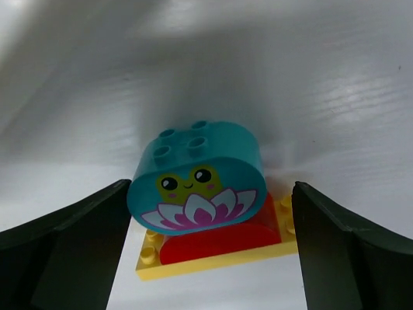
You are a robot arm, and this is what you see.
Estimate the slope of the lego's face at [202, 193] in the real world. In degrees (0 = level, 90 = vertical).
6 degrees
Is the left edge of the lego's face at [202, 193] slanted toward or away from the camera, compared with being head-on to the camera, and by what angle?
2 degrees away
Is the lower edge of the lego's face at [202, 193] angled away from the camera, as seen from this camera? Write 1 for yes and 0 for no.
1
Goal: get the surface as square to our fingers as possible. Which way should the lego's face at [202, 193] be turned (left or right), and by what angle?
Turn it 2 degrees left
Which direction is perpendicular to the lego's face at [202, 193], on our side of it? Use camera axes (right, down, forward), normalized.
[-0.02, 0.44, -0.90]
